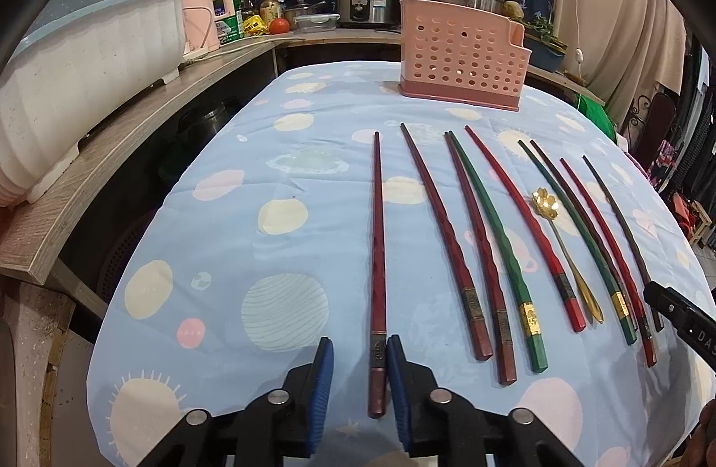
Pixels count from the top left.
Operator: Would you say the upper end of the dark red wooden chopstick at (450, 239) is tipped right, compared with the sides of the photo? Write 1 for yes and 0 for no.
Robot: 0
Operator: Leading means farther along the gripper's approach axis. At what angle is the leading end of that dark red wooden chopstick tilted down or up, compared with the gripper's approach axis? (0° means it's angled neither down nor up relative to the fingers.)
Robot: 40 degrees up
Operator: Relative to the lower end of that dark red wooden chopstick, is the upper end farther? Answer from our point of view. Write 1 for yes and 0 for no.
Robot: 1
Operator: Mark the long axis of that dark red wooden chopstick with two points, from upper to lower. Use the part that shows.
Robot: (401, 123) and (486, 360)
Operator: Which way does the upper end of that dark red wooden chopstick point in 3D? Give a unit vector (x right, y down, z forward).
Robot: [-0.07, -0.73, 0.68]
